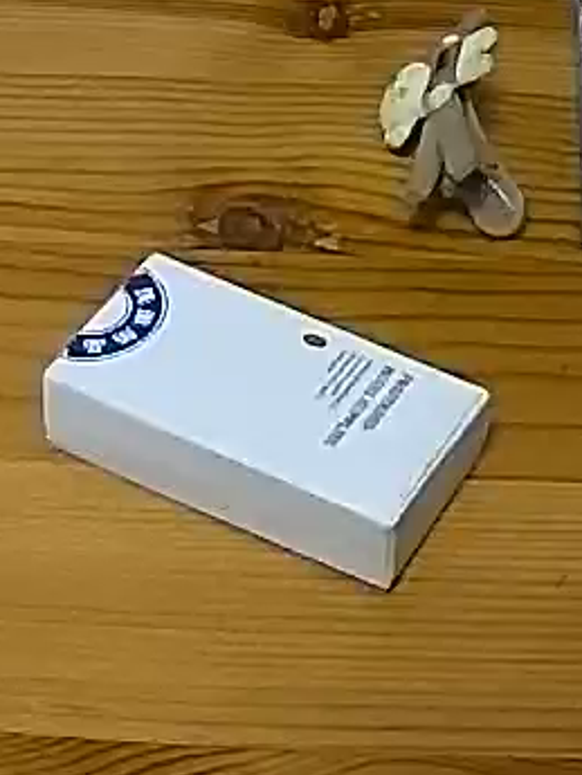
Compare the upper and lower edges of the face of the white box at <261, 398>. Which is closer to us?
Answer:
Lower
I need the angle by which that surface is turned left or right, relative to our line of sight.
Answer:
Left by 2°
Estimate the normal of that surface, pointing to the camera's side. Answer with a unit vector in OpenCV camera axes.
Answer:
[-0.01, -0.68, -0.73]
